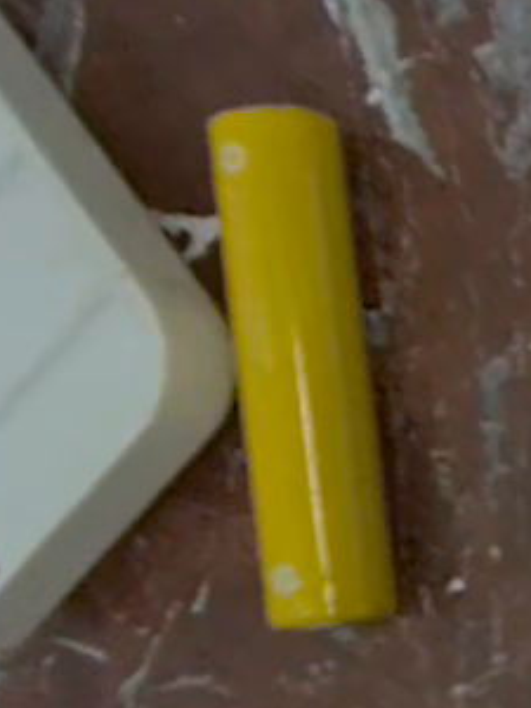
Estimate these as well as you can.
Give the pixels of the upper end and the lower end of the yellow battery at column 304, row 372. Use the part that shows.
column 271, row 109 and column 337, row 625
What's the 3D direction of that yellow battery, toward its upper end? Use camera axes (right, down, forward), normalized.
[-0.09, -0.98, 0.15]
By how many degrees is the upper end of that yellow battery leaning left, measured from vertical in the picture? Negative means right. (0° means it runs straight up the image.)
7
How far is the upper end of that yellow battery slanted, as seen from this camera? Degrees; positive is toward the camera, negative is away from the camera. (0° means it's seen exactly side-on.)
-8
